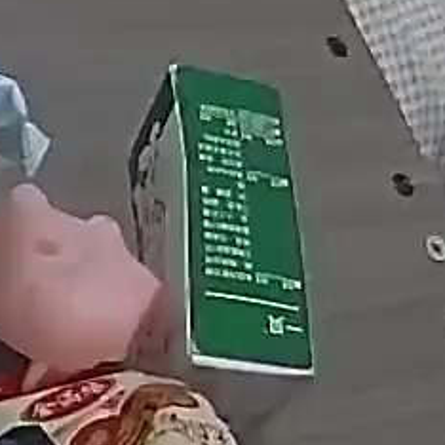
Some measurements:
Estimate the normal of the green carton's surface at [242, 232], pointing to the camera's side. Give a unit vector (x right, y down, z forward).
x=0.40, y=-0.56, z=-0.73
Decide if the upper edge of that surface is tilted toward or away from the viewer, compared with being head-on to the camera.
away
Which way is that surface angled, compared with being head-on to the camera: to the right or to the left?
right
